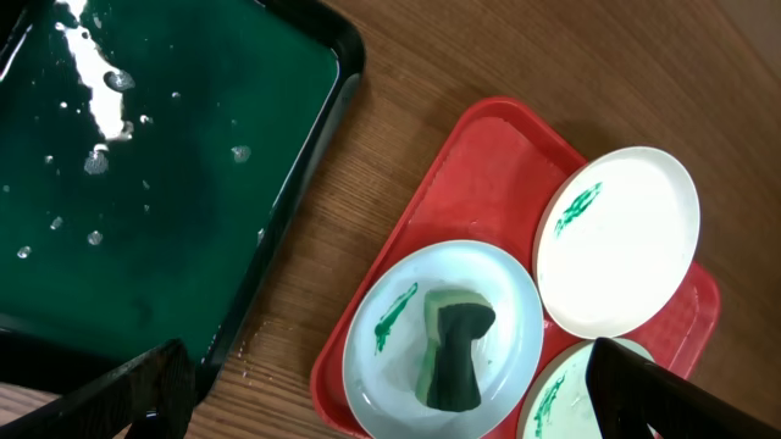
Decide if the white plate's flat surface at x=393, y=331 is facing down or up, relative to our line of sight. down
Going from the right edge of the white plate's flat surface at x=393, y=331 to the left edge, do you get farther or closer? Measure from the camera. closer
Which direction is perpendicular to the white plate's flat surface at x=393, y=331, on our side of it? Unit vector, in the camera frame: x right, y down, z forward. (0.32, 0.14, -0.94)
